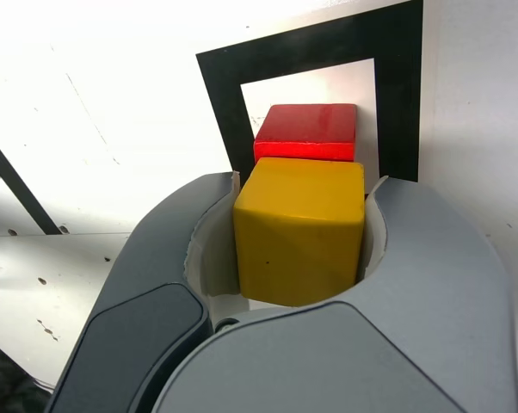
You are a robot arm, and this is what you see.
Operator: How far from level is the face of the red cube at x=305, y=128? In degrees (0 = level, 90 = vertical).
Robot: 89 degrees.
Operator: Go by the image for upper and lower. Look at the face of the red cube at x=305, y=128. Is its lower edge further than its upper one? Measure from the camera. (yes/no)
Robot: No.
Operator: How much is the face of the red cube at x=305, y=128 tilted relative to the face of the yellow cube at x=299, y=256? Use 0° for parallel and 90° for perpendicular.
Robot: 79 degrees.
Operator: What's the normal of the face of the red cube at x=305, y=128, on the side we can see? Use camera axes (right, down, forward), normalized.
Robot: (-0.08, -0.79, -0.61)
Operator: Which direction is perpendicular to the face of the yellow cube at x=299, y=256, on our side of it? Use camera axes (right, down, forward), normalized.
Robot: (-0.23, 0.45, -0.86)
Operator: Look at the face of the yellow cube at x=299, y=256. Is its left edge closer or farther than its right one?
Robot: Farther.
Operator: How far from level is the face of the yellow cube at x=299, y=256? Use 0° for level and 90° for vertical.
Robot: 10 degrees.
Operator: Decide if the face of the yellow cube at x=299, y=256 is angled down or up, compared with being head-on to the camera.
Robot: Down.
